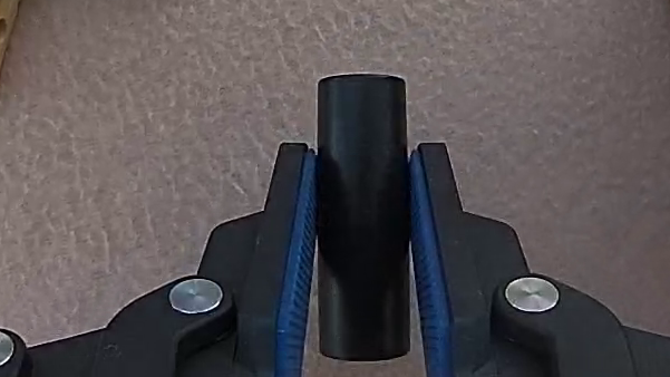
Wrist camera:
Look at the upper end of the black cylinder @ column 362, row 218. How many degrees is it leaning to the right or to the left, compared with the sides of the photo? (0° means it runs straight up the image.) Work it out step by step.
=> Ends: upper column 362, row 74; lower column 362, row 360
Result: 0°.
